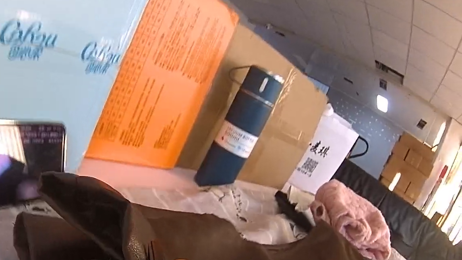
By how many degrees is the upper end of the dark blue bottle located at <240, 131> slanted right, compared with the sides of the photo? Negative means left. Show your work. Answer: Ends: upper <269, 70>; lower <208, 190>
Result: 27
